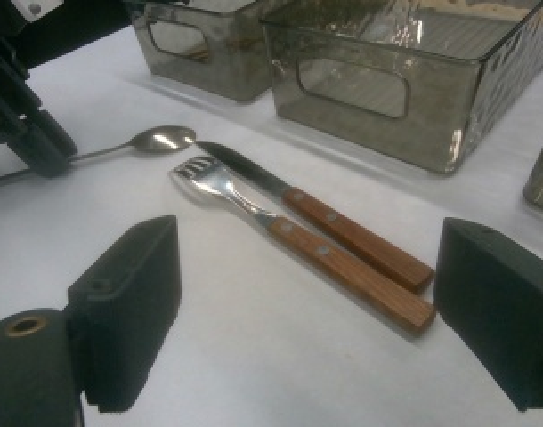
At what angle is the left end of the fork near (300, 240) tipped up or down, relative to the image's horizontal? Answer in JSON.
{"direction": "up", "degrees": 34}

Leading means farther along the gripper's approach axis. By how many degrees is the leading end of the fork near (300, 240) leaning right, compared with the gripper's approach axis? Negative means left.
-44

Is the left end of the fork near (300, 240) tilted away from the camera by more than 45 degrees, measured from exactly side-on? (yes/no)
No

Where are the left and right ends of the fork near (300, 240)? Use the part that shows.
(181, 160) and (428, 326)

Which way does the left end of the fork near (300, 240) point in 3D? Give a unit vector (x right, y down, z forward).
(-0.67, -0.44, 0.59)

